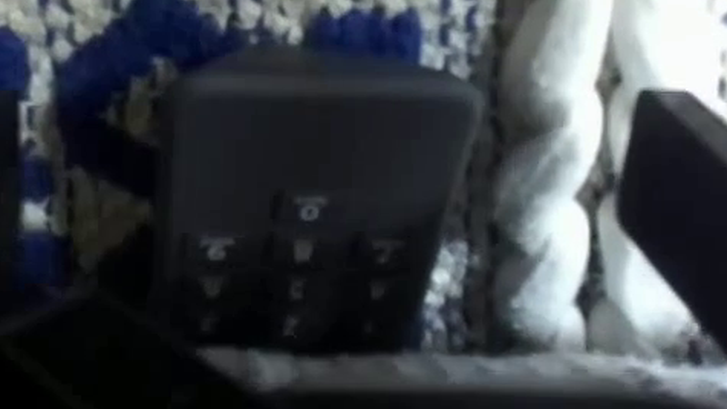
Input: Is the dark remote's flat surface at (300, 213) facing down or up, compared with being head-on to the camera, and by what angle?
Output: 34° down.
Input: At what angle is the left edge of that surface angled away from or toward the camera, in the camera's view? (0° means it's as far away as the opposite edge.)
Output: 5° toward the camera.
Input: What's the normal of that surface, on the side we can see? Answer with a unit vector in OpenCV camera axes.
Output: (0.12, 0.55, -0.83)
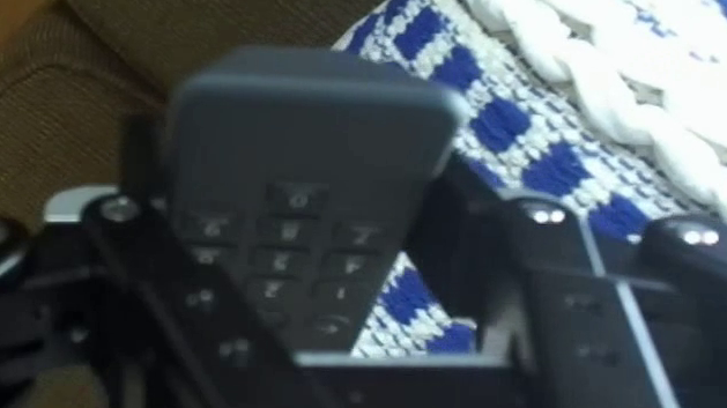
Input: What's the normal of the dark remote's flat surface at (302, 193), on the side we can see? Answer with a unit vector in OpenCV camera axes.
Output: (0.21, 0.65, -0.73)
